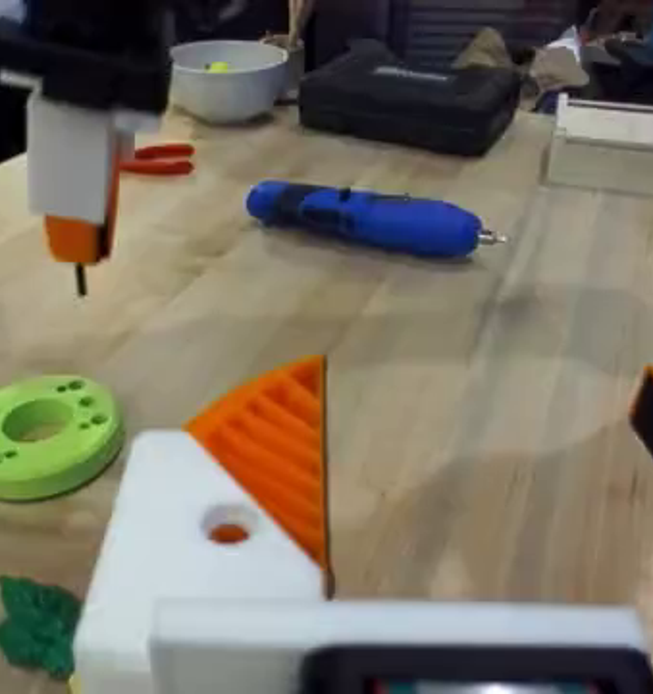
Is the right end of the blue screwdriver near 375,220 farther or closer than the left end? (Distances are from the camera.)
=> Closer.
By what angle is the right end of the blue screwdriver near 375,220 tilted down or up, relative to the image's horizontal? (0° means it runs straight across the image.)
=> 9° down.
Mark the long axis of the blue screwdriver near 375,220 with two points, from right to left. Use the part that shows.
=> 505,240 and 247,200
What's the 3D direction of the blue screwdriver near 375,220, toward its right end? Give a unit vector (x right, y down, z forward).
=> [0.92, 0.21, -0.32]
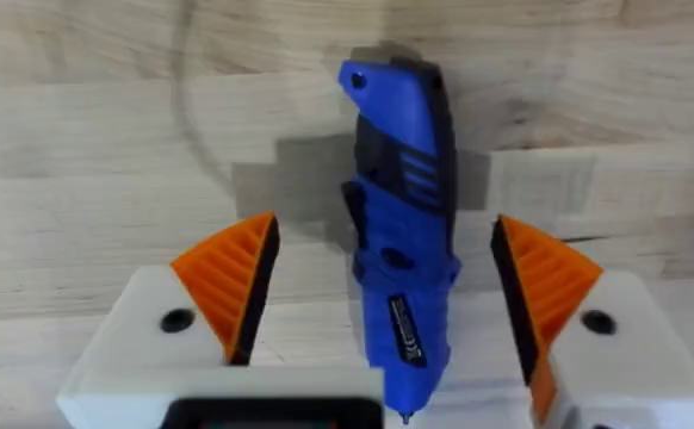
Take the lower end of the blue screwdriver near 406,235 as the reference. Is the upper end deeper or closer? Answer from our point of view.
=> Closer.
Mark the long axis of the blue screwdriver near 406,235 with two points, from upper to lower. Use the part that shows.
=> 406,57 and 406,423
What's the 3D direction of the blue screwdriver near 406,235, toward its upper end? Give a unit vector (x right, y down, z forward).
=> [-0.05, -0.92, -0.39]
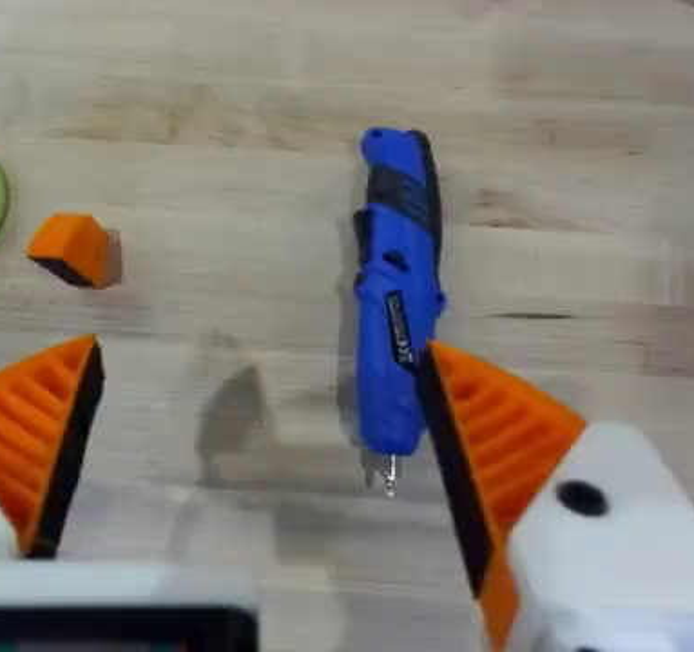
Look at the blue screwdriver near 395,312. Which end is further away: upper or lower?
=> Upper.
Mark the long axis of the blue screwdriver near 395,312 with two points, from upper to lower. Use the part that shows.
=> 408,129 and 382,494
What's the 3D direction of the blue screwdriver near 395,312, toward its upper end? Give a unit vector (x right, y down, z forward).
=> [0.08, -0.98, 0.18]
